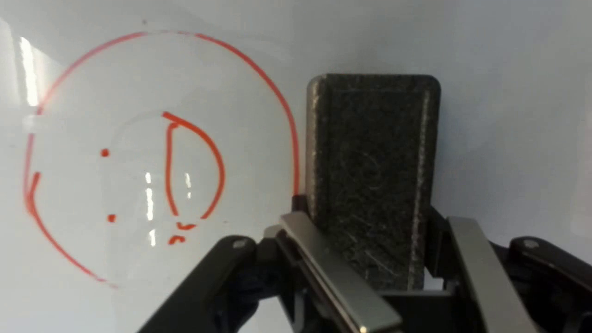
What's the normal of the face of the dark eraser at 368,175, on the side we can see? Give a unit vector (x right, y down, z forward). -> [0.03, 0.19, -0.98]
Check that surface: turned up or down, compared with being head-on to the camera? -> Down
